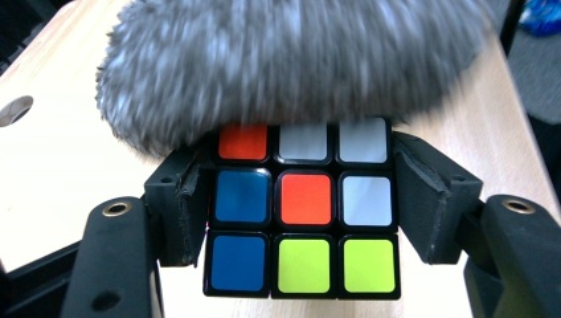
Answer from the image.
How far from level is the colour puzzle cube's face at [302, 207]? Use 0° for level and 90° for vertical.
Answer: 22 degrees
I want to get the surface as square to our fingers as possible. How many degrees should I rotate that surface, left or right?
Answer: turn it 1 degree right
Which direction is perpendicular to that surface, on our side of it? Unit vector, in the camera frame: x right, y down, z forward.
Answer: x=-0.01, y=-0.25, z=-0.97
